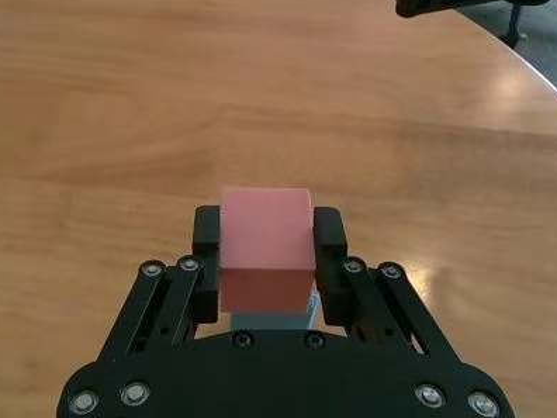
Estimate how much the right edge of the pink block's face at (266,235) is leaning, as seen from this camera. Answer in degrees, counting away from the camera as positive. 3
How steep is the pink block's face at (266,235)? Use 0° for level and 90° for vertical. 2°
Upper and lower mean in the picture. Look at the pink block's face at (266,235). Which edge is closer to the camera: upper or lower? lower
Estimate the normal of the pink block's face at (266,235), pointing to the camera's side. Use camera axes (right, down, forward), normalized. x=0.05, y=-0.61, z=-0.79
